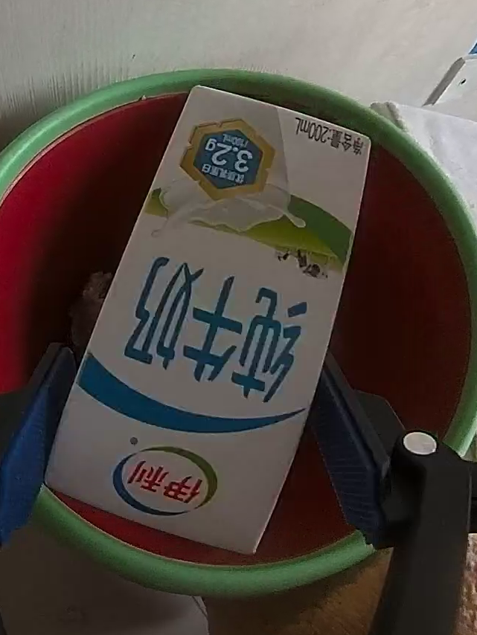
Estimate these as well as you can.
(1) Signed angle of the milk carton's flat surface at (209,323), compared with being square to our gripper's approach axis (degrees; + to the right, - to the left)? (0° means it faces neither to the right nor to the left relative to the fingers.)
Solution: -2
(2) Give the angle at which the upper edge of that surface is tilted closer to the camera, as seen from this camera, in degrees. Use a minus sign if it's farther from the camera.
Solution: -7
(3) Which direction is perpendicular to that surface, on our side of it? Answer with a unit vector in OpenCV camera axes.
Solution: x=0.09, y=-0.14, z=-0.99
